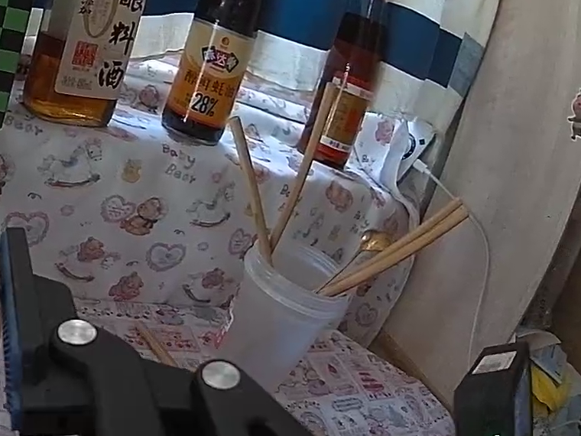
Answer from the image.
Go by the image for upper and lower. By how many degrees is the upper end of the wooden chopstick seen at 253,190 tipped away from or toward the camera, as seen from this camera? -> 30° toward the camera
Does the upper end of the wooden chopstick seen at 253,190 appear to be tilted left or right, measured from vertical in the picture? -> left
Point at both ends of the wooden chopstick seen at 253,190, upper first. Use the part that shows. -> 234,115 and 268,265
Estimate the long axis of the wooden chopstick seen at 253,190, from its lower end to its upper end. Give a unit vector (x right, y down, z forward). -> x=-0.17, y=-0.82, z=-0.54
